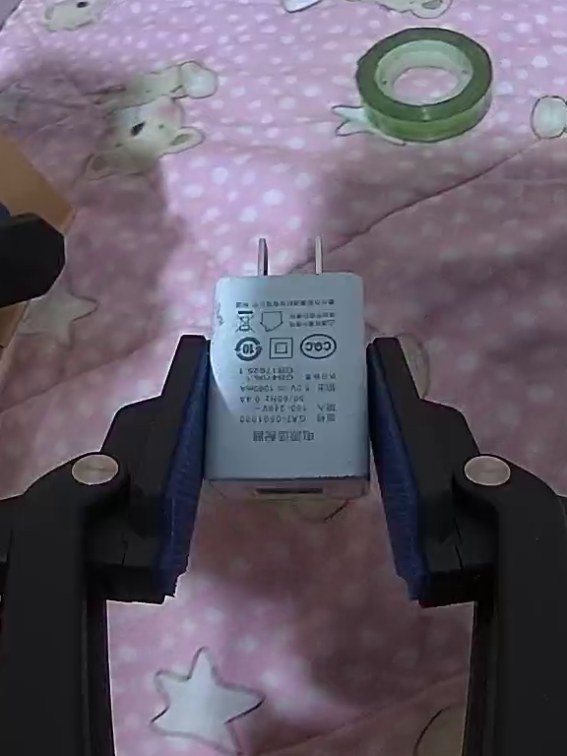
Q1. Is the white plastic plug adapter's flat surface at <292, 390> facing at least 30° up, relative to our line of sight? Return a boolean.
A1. false

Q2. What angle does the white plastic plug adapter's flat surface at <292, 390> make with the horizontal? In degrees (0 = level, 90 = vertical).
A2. 8°

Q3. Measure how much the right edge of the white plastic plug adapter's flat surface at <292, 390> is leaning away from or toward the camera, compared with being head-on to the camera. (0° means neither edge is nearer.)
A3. 6° toward the camera

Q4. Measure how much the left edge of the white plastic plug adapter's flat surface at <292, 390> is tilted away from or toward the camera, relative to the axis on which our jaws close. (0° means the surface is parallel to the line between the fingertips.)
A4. 7° away from the camera

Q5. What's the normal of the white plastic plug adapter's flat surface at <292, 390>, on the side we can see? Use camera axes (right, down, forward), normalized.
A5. [-0.12, -0.31, -0.94]

